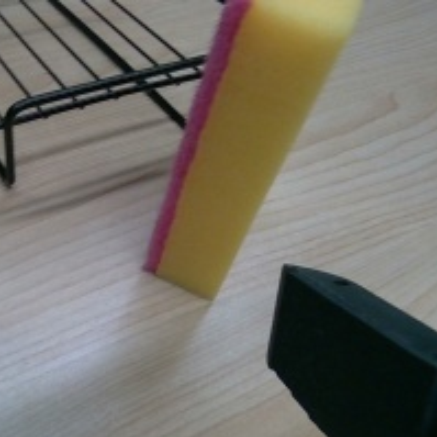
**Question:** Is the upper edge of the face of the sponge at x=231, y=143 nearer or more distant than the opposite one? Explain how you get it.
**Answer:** Normal (right, down, forward): (-0.26, 0.63, -0.73)
Result: nearer

